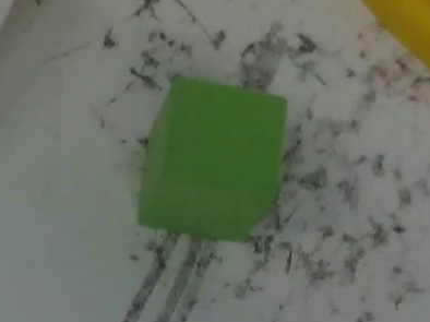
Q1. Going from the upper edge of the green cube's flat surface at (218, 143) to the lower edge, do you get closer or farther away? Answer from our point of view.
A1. closer

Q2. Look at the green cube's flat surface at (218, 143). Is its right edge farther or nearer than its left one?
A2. farther

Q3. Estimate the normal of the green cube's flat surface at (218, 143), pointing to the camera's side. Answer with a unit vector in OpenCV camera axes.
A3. (0.24, -0.43, -0.87)

